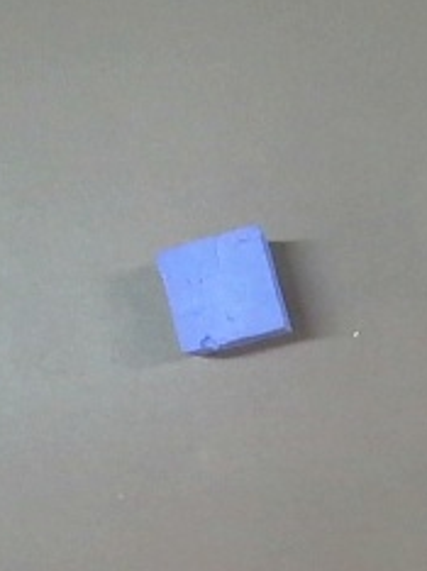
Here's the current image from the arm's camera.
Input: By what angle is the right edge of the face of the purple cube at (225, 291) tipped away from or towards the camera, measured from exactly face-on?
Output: 6° towards the camera
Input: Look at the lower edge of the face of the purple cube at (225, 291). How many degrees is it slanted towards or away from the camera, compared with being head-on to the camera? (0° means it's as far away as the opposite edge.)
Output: 7° towards the camera
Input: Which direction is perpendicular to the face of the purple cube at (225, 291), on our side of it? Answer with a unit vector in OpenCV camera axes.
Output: x=-0.11, y=-0.12, z=-0.99
